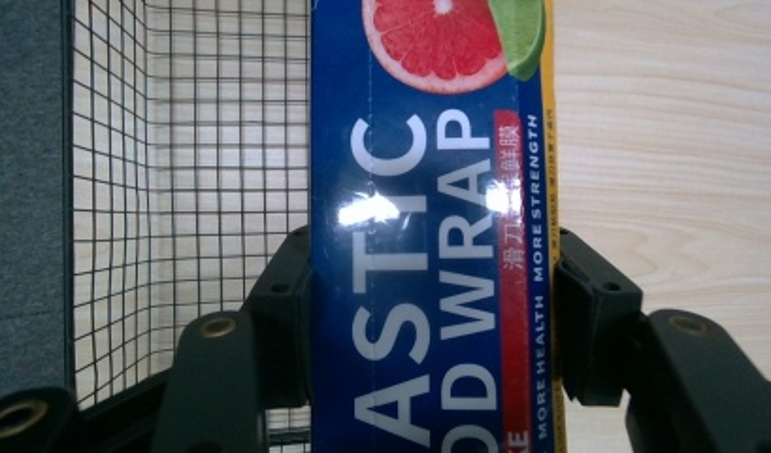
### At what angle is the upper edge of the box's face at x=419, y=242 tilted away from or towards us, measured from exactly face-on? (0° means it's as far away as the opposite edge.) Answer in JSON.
{"direction": "away", "degrees": 2}

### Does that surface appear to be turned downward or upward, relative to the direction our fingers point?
Up.

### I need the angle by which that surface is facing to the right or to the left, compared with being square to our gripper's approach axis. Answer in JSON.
{"direction": "left", "degrees": 2}

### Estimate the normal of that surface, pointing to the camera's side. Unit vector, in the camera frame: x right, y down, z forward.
x=-0.03, y=-0.07, z=-1.00

